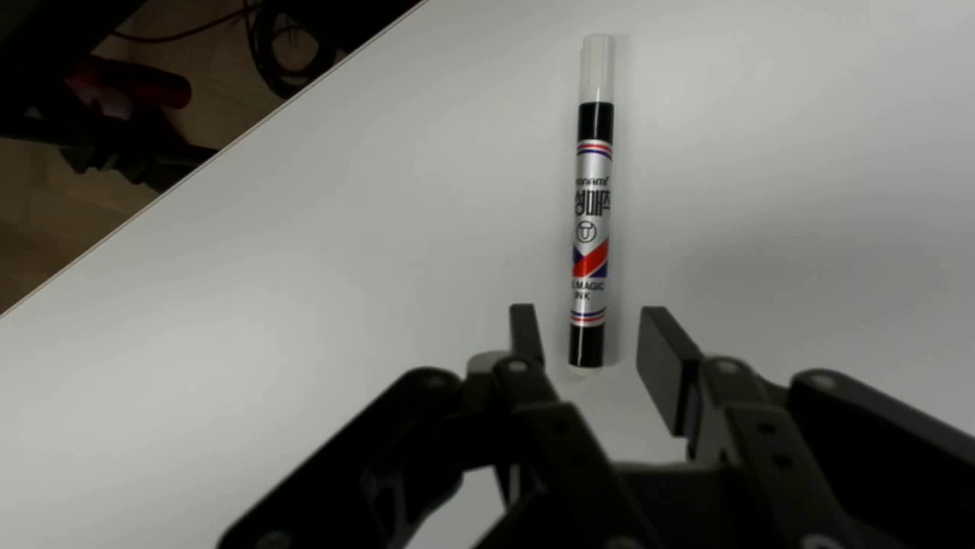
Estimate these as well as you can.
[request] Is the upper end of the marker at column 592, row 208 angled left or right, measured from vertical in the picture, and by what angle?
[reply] right by 3 degrees
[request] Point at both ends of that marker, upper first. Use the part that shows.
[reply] column 600, row 35 and column 585, row 368
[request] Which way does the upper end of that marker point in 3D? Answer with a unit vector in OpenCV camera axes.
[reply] x=0.03, y=-0.99, z=-0.10
